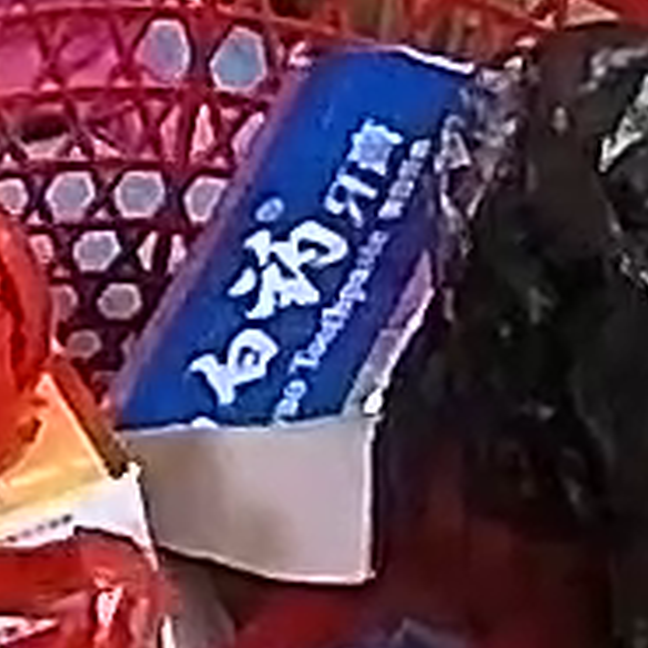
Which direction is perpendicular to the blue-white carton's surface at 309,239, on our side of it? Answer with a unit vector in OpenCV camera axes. x=-0.41, y=-0.61, z=-0.68
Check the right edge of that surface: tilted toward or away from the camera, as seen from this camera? toward the camera
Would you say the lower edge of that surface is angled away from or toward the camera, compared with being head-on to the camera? toward the camera
